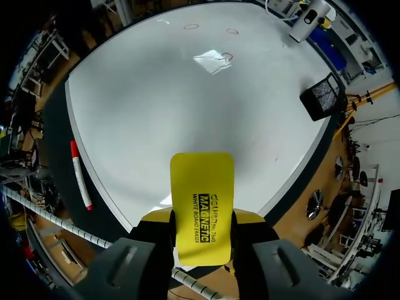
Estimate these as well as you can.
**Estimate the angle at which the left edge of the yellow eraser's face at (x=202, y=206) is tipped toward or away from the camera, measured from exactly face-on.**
Toward the camera by 1 degree

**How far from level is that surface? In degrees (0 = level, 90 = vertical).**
5 degrees

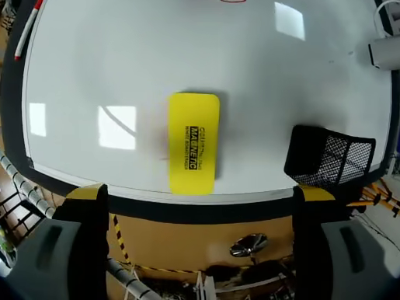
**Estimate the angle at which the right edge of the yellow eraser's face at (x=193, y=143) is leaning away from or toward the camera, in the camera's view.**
Away from the camera by 1 degree

